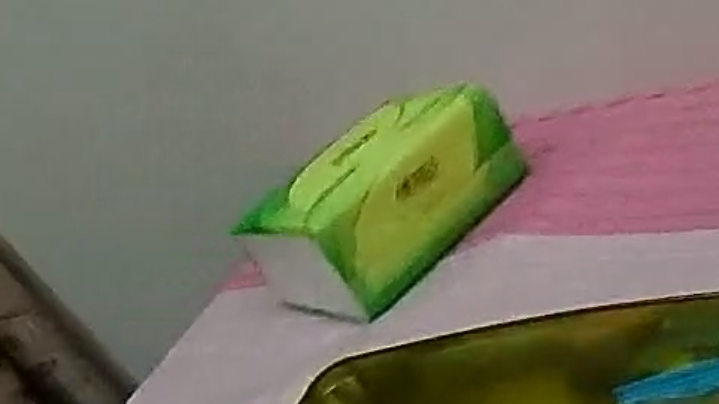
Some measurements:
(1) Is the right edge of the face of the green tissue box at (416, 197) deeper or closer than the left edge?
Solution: Deeper
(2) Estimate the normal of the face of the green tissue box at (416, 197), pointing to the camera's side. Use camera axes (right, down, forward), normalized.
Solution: [0.51, -0.03, -0.86]
